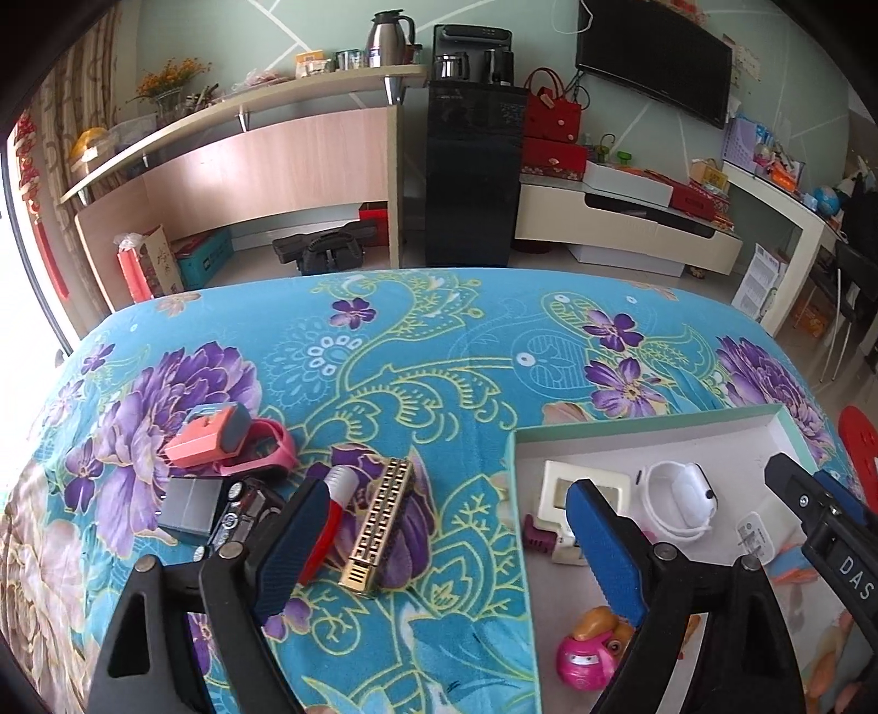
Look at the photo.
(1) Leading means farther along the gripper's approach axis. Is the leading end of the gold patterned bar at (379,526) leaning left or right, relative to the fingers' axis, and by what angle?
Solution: 17° right
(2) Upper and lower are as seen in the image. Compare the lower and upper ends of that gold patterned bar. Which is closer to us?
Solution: Lower
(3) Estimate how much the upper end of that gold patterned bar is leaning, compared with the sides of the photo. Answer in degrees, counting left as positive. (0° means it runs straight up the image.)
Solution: -21
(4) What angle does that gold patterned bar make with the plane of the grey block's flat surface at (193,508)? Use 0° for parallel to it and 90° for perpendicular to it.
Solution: 2°
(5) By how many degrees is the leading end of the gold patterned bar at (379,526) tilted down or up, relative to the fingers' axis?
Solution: 31° up
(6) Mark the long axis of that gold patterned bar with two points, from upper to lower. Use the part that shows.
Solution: (405,459) and (354,592)
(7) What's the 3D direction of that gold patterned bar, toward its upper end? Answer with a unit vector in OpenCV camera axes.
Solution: (0.27, -0.64, 0.72)
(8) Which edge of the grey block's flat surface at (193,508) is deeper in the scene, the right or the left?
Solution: Left
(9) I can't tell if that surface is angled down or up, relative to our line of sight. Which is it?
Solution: Up
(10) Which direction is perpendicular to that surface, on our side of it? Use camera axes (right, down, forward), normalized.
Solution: (-0.11, -0.74, -0.67)
